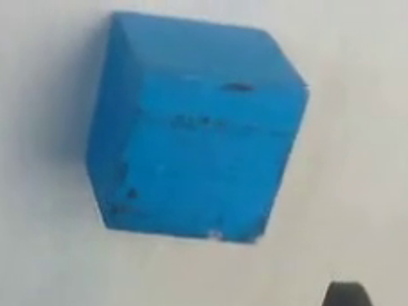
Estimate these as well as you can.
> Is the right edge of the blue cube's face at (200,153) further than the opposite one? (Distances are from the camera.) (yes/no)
Yes
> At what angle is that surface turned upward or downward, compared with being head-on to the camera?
22 degrees down
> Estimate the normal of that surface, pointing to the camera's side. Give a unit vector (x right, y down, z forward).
(0.19, 0.37, -0.91)
